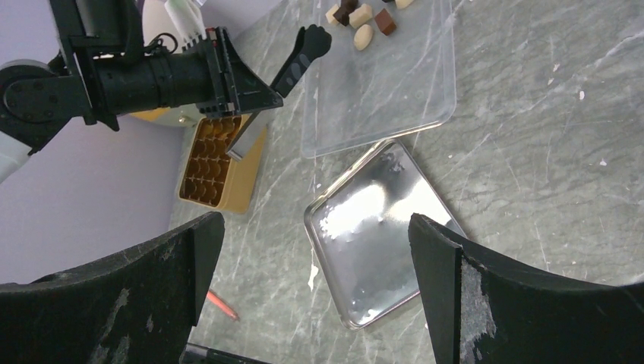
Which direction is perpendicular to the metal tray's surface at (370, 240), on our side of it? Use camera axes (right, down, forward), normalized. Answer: [-0.68, -0.24, -0.70]
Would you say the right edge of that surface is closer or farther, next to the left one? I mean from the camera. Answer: Closer
